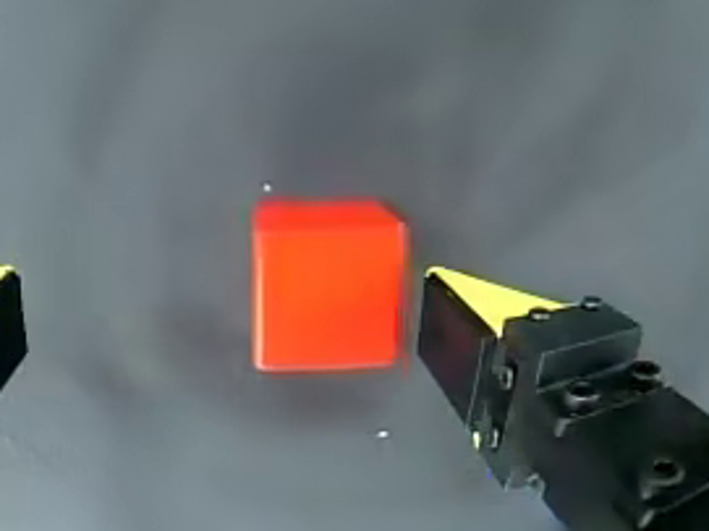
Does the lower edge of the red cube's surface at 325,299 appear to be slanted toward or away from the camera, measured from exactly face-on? away
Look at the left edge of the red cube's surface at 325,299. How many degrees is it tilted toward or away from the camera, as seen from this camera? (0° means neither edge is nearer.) 6 degrees toward
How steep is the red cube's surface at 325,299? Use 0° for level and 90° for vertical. 0 degrees
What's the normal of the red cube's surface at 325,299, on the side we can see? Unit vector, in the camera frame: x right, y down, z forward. x=0.16, y=0.29, z=-0.94
